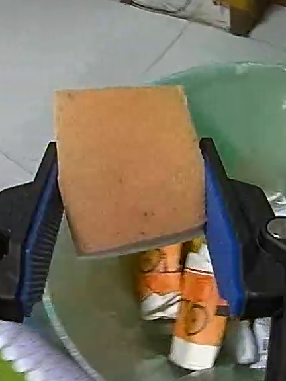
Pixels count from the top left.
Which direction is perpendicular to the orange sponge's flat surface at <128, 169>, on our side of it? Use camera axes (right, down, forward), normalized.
(0.11, -0.29, -0.95)

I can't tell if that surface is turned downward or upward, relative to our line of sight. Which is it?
upward

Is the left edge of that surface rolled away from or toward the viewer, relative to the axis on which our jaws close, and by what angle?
toward the viewer by 4 degrees

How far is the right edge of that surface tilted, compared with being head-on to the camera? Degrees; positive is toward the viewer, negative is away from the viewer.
-5

